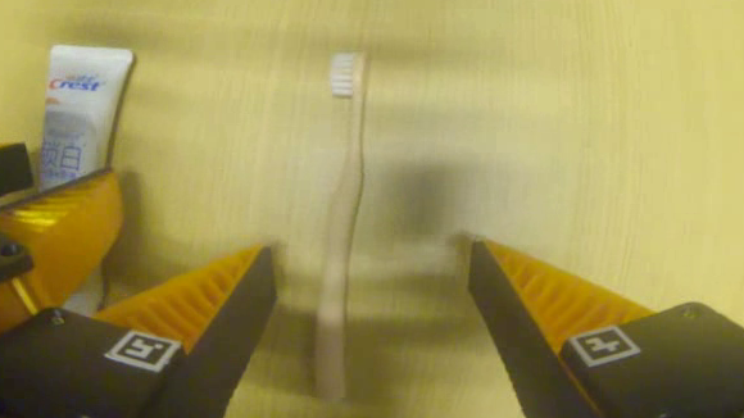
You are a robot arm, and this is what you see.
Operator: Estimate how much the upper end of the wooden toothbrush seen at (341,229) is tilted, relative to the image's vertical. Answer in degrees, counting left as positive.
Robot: -7
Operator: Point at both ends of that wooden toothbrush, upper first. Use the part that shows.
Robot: (363,54) and (323,400)
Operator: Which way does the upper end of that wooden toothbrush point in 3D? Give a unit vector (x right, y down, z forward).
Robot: (0.10, -0.99, -0.04)
